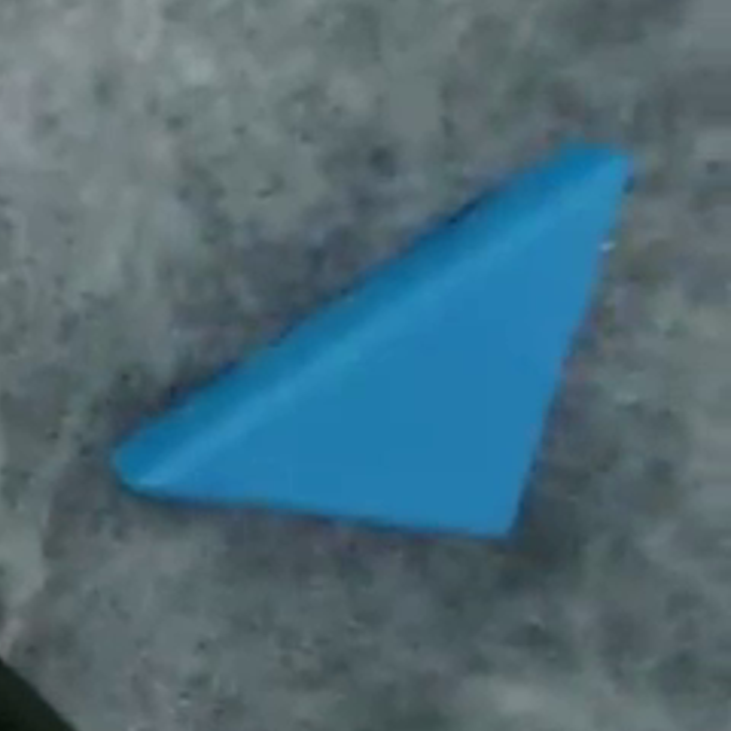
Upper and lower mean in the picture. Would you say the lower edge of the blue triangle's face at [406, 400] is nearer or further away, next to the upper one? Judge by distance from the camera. further away
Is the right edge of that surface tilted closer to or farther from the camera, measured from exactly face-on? farther
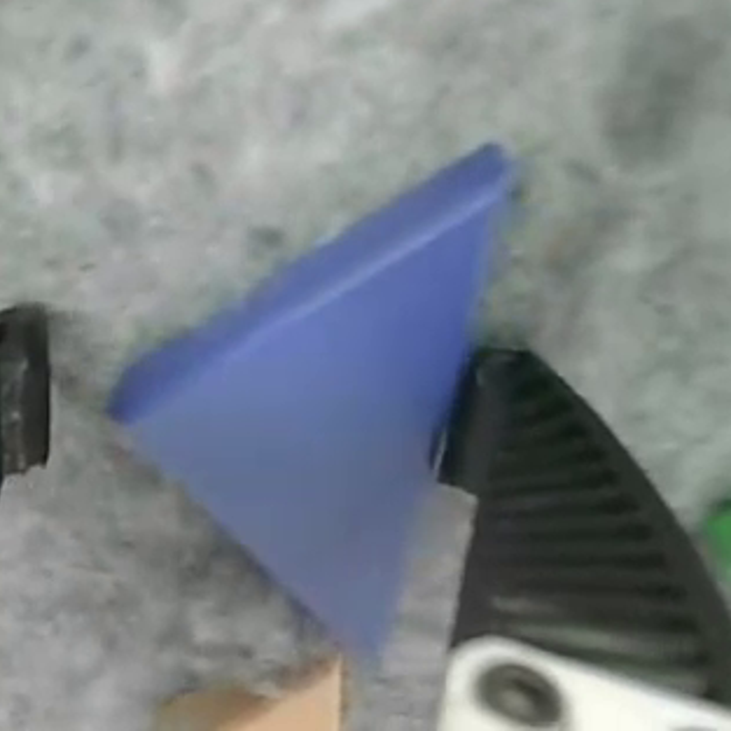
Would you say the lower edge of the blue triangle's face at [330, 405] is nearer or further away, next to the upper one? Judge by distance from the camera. further away
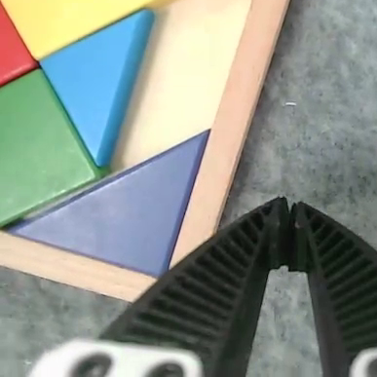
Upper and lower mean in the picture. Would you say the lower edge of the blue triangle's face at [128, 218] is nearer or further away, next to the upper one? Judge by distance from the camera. further away
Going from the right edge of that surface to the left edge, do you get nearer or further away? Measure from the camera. further away
